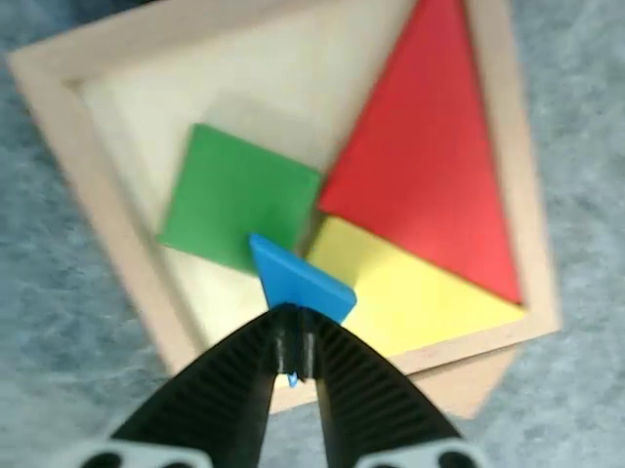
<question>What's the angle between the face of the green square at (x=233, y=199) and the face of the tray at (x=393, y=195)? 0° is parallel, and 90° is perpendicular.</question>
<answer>2 deg.</answer>
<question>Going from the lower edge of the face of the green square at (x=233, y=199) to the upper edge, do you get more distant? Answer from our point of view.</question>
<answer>No.</answer>
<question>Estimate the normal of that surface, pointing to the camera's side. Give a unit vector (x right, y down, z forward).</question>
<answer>(0.06, 0.34, -0.94)</answer>
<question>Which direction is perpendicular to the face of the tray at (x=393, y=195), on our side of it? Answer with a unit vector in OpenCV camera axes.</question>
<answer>(0.05, 0.30, -0.95)</answer>
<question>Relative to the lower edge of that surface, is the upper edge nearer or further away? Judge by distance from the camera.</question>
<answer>Nearer.</answer>
